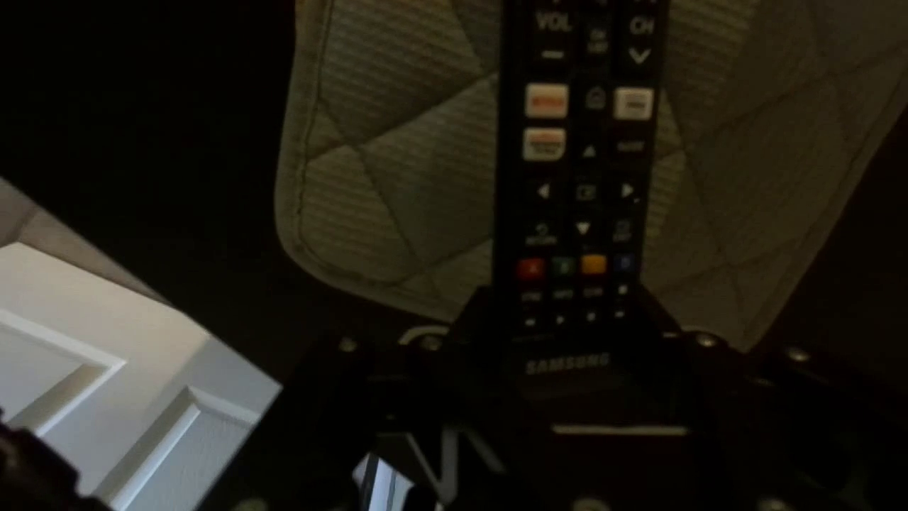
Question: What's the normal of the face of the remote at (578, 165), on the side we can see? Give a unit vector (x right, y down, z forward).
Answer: [0.18, 0.27, -0.95]

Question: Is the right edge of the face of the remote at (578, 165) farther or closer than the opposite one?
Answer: farther

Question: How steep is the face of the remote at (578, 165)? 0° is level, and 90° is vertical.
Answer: 11 degrees

